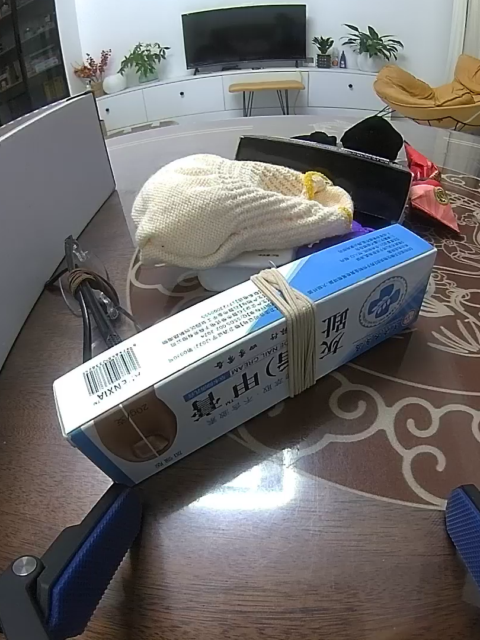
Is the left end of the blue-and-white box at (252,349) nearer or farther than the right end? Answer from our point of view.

nearer

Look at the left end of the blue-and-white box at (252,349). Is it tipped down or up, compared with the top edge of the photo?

down

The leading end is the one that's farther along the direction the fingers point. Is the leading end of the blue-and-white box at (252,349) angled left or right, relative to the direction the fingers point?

right

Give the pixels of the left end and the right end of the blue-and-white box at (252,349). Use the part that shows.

(72,451) and (438,257)

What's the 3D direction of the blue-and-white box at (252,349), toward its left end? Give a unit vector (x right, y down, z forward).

x=-0.86, y=0.43, z=-0.27

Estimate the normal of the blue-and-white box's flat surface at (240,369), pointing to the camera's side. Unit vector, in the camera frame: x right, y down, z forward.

x=0.49, y=0.56, z=-0.67

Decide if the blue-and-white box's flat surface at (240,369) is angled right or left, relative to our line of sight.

right

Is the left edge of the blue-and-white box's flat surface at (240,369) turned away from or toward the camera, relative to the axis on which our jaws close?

toward

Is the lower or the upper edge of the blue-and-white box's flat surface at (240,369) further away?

lower

